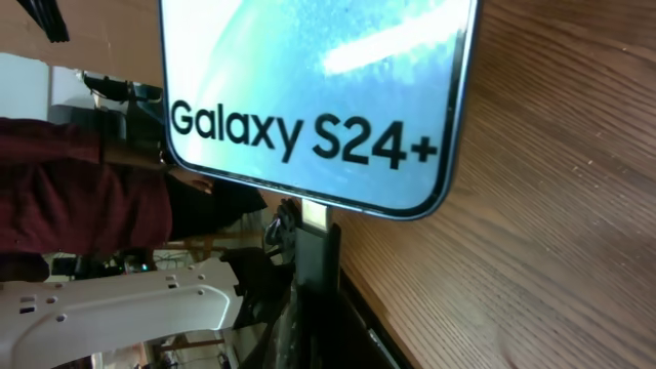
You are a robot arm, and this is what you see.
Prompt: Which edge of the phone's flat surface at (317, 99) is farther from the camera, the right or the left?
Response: Left

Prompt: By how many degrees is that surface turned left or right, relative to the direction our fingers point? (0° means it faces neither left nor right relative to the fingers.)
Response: 28 degrees left

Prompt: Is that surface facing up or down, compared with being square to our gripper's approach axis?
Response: Up

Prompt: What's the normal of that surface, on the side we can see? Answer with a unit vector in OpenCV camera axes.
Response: x=-0.47, y=0.21, z=-0.86

